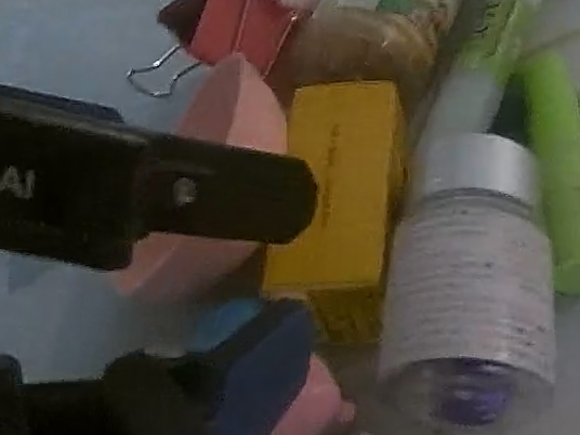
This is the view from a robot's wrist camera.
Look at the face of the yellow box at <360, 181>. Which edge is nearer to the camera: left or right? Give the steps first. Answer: Normal (right, down, forward): x=-0.22, y=-0.58, z=-0.78
Result: the right edge
